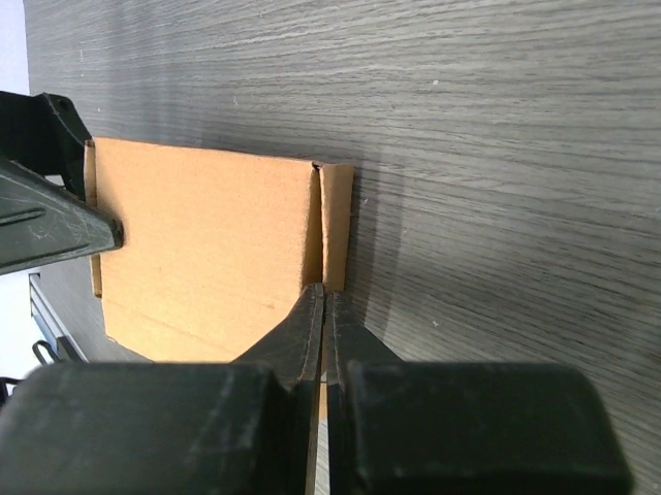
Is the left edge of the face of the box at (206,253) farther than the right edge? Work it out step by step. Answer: Normal (right, down, forward): x=-0.51, y=0.15, z=-0.85
Result: Yes
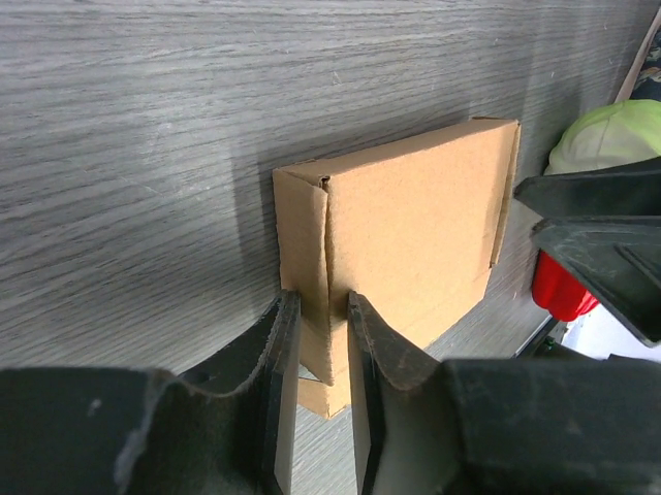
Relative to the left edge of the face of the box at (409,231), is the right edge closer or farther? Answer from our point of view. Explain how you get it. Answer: Normal (right, down, forward): x=0.69, y=0.32, z=-0.65
Result: Farther
